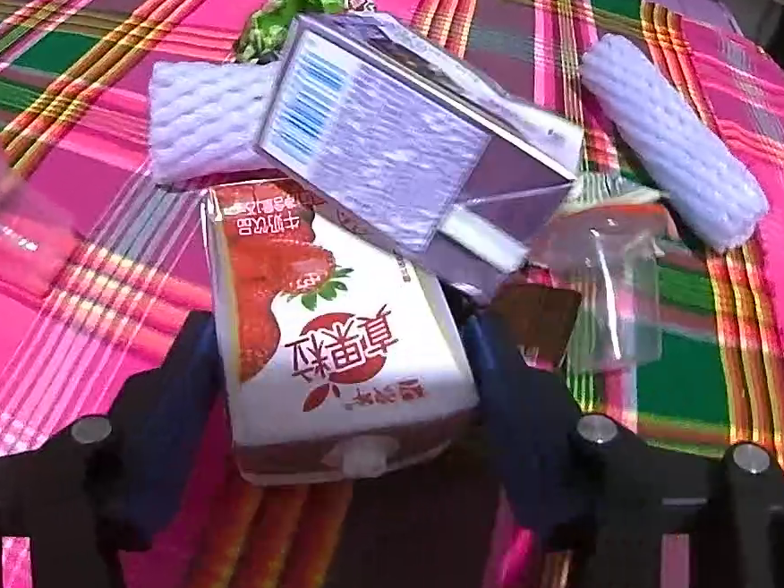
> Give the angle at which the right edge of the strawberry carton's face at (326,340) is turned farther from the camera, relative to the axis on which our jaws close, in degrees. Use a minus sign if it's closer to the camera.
0
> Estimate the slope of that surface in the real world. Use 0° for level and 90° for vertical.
3°
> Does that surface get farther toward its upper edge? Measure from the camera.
yes
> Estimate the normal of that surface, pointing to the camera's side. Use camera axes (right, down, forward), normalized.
(0.08, -0.54, -0.84)
